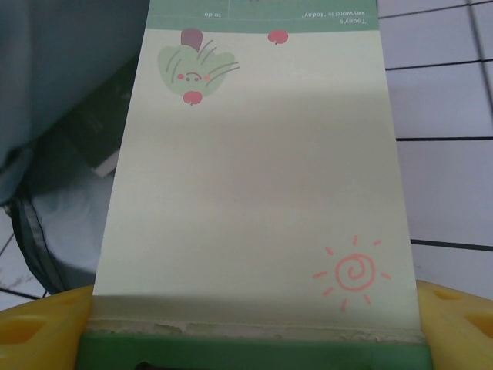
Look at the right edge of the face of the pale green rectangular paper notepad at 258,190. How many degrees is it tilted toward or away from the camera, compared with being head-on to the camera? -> toward by 1°
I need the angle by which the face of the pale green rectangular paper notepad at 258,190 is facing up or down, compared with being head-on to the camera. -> up by 22°
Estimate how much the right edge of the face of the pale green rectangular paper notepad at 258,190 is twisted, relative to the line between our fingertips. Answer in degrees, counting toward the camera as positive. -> 1
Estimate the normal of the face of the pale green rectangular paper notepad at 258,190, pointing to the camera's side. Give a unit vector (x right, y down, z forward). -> [-0.04, -0.39, -0.92]
